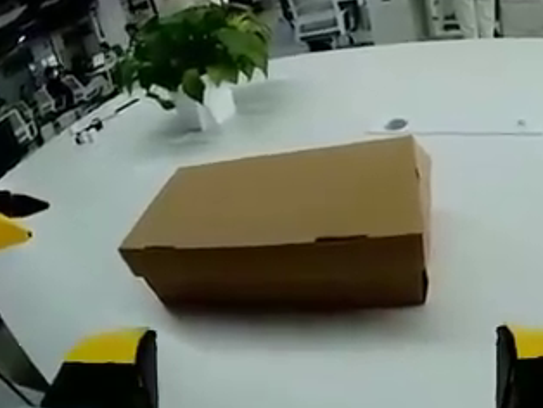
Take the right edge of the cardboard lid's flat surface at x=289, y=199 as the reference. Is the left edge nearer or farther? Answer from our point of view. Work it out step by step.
Normal (right, down, forward): (-0.31, -0.78, -0.54)
Result: Farther
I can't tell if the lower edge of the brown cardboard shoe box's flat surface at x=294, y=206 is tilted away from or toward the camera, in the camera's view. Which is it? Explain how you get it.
Normal (right, down, forward): (-0.31, -0.78, -0.54)
Result: Toward
